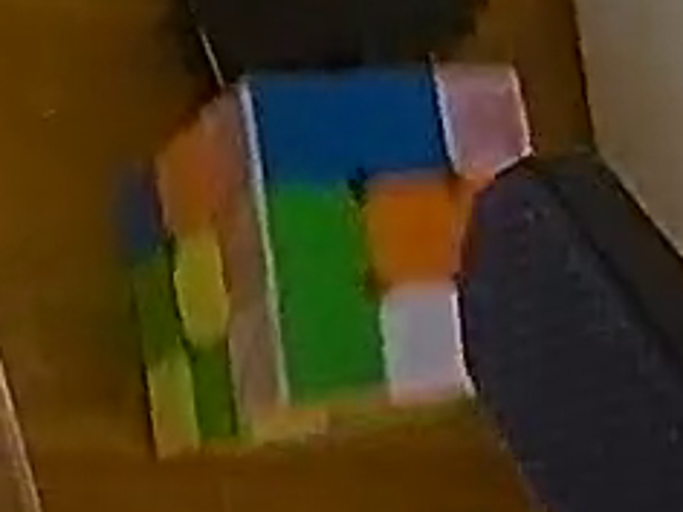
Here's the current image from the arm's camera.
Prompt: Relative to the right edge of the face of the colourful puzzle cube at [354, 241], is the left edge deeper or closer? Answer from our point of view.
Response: Closer

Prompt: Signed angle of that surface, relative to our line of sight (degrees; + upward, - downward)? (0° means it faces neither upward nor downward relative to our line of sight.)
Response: 15

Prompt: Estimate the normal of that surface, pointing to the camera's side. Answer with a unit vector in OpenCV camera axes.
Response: (0.47, -0.22, -0.85)

